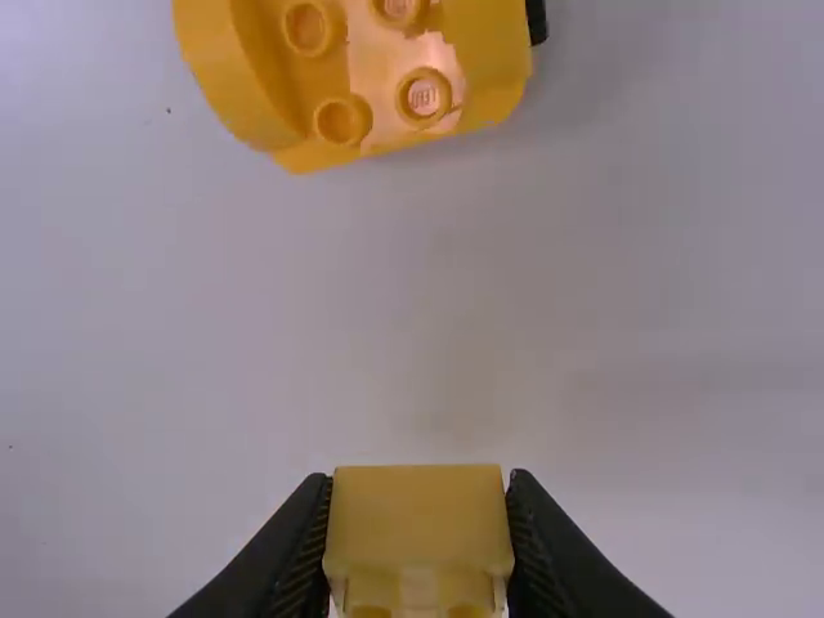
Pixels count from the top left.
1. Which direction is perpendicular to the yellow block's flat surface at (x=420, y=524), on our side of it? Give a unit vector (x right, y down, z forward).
(-0.03, -0.73, -0.68)
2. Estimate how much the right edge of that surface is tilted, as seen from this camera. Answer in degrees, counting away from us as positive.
-1
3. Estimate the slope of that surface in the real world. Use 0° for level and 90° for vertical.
75 degrees
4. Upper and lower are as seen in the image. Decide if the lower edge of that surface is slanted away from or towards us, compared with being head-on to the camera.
towards
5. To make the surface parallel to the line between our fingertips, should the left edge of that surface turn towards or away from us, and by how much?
turn it towards us by 1 degree
